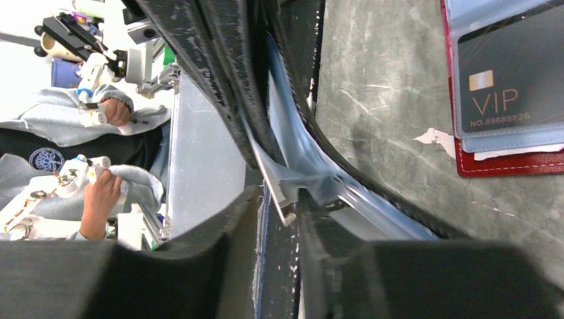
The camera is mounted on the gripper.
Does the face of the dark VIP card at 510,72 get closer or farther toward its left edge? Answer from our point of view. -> farther
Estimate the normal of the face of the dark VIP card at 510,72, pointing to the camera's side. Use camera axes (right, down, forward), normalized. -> x=-0.84, y=-0.05, z=-0.53
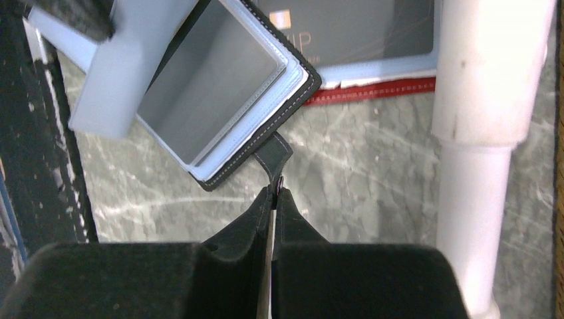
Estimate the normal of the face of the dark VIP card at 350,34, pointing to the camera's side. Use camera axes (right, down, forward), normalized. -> x=-0.17, y=0.33, z=-0.93
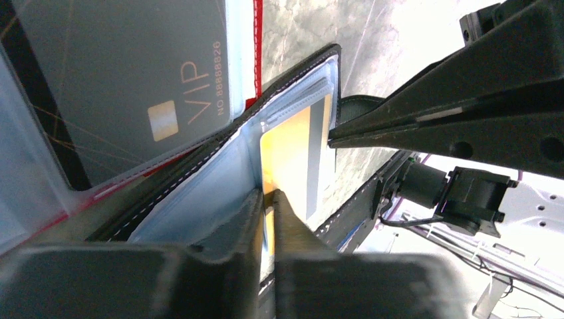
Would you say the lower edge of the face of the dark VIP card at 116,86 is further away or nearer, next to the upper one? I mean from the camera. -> further away
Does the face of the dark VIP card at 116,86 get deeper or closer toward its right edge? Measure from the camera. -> deeper
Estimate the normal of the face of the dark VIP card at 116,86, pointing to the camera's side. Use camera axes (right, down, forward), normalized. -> x=0.79, y=0.38, z=-0.49
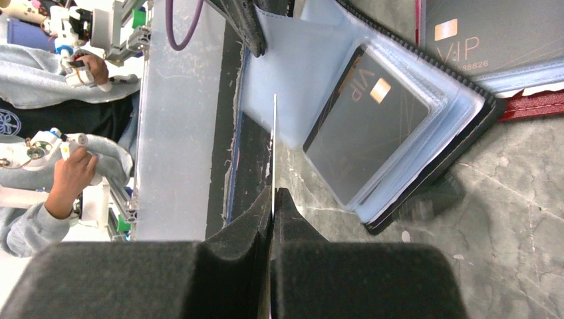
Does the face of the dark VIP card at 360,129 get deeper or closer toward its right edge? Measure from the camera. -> closer
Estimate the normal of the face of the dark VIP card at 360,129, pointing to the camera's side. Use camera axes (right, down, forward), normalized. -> x=-0.81, y=0.06, z=-0.59
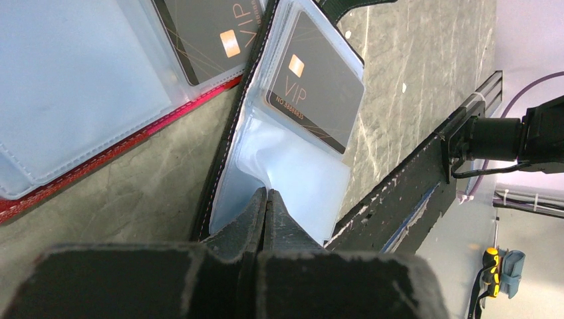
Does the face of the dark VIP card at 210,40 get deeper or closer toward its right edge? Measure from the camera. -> deeper
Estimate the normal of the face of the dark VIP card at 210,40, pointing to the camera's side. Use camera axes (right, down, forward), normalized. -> x=0.71, y=0.15, z=-0.69
